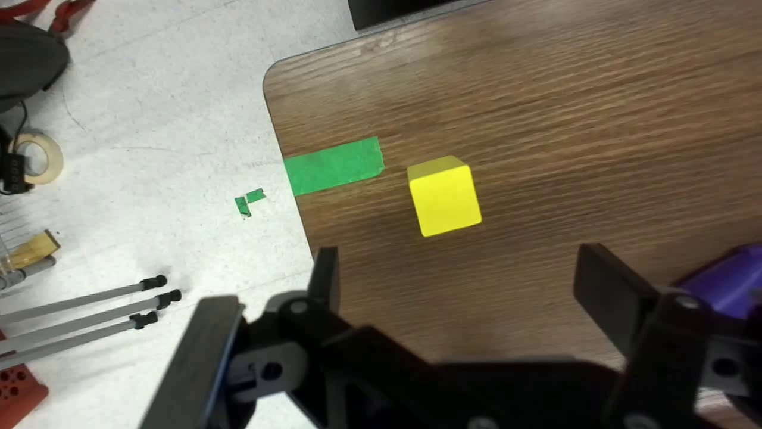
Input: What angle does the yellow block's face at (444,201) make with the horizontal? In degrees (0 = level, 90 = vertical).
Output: 3 degrees
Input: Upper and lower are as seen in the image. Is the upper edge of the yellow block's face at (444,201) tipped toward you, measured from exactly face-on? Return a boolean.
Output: True
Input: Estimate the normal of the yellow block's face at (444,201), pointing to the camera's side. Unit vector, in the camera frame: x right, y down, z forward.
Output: [-0.08, 0.21, -0.97]
